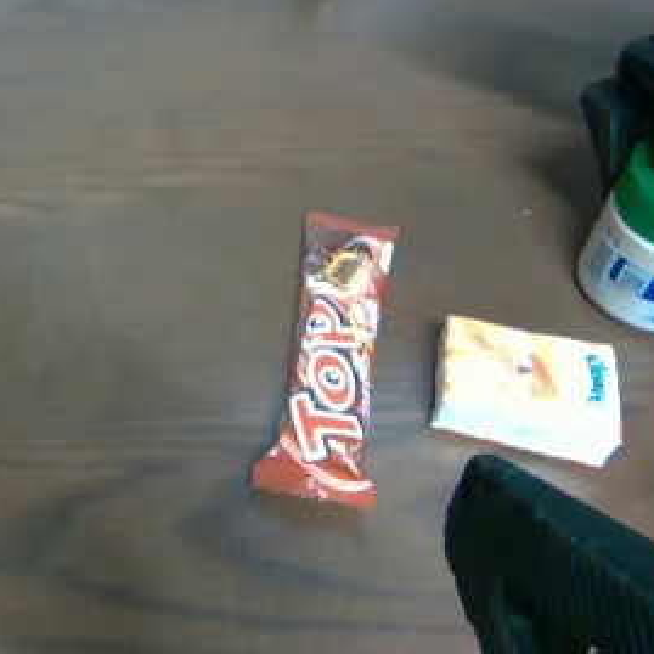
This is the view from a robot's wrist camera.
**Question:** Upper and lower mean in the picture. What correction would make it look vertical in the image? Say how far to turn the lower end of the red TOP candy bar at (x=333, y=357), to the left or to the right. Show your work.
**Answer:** Ends: lower (x=308, y=500); upper (x=357, y=219)
Result: Turn it to the right by 10 degrees.

